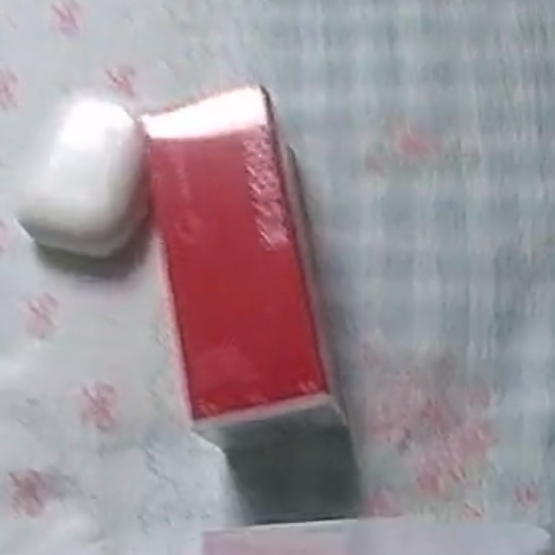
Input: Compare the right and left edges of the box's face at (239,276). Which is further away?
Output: the left edge
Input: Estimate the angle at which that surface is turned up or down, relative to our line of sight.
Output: up by 19 degrees
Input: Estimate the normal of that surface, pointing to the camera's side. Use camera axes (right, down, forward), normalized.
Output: [-0.18, -0.32, -0.93]
